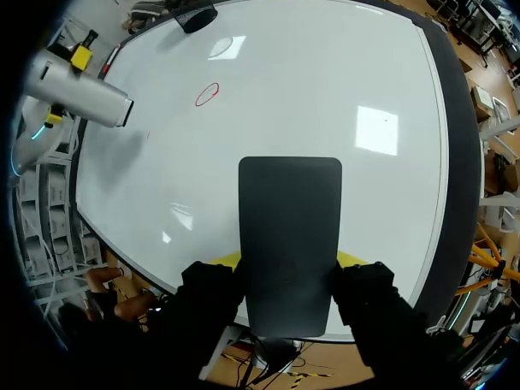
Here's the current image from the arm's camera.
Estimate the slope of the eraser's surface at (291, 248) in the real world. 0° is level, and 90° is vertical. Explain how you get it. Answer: Normal (right, down, forward): [-0.12, 0.07, -0.99]
Up: [-0.26, 0.02, -0.97]
Result: 8°.
